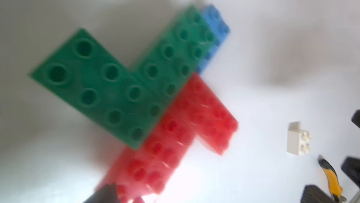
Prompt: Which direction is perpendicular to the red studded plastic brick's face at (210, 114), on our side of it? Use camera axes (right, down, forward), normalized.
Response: x=0.49, y=0.07, z=-0.87

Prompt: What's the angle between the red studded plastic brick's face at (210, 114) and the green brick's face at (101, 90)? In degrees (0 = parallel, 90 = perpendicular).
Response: 2°

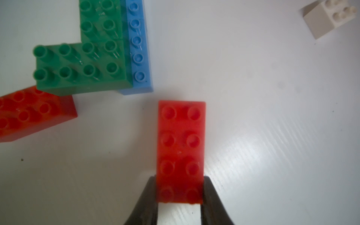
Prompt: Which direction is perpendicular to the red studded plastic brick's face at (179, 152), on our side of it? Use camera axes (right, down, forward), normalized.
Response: x=0.02, y=-0.08, z=-1.00

